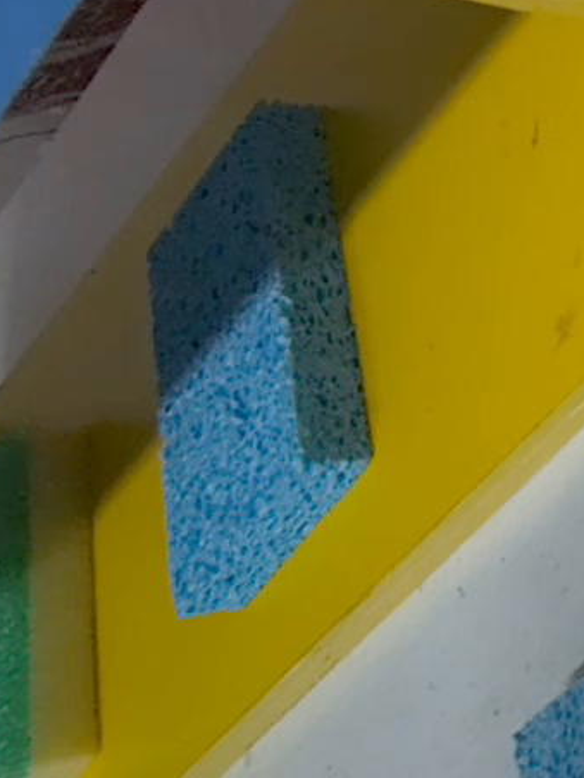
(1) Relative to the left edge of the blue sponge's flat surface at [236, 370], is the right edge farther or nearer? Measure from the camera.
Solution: Nearer.
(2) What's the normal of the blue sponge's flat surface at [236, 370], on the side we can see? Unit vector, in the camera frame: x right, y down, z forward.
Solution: [-0.93, -0.04, -0.36]
